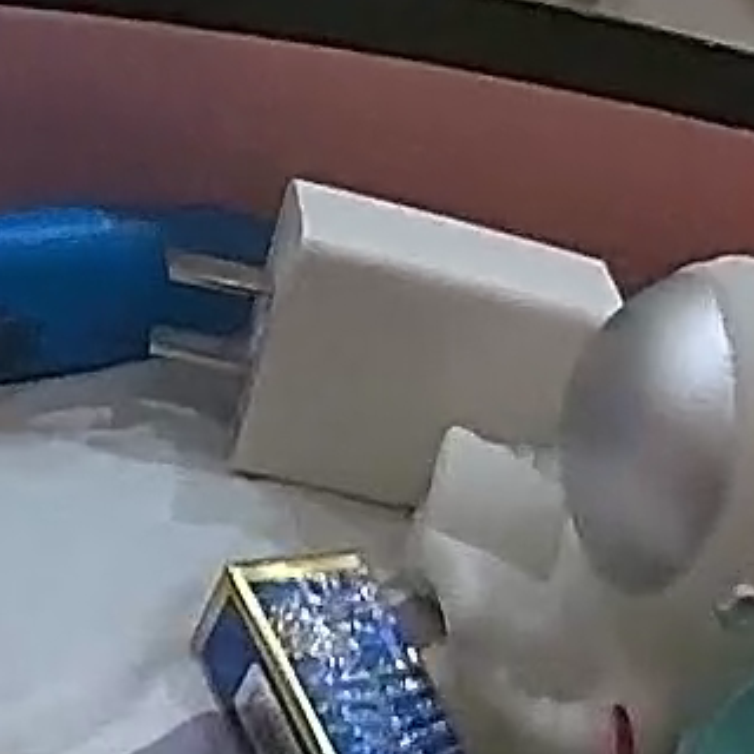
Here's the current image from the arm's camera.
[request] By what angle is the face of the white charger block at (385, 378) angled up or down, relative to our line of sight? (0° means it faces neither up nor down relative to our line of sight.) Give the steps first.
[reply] Normal (right, down, forward): [0.08, 0.46, -0.89]
Result: 27 degrees down
